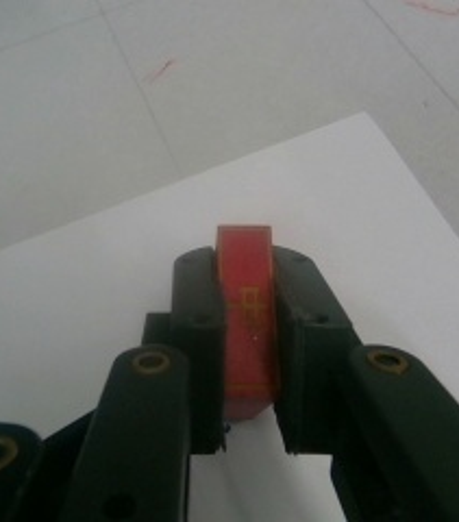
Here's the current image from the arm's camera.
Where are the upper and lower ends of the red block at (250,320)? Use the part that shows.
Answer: (244,226) and (256,418)
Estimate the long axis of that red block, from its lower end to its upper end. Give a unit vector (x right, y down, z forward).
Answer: [-0.04, -0.92, 0.40]
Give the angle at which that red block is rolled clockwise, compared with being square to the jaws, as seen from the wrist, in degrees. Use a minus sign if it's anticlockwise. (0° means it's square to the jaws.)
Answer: -1
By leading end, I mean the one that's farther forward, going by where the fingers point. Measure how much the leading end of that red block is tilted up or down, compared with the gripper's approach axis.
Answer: up by 48°
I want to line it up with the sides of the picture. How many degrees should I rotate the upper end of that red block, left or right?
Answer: turn it right by 4°
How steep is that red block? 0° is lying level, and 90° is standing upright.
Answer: 1°
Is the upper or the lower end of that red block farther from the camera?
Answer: upper
